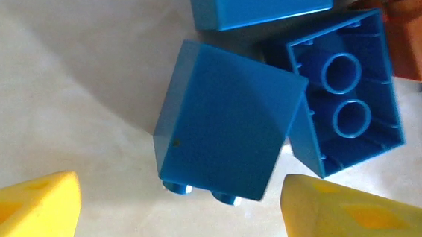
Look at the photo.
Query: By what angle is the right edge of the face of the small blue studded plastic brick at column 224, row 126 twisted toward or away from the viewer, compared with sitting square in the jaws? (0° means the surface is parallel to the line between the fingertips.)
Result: 8 deg away
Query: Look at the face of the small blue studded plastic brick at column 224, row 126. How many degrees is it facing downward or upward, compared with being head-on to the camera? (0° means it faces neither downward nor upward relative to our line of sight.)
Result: 22 deg down
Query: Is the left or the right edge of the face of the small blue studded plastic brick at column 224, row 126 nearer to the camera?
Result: left
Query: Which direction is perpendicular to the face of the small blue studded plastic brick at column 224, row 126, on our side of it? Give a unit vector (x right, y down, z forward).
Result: [0.23, 0.33, -0.91]
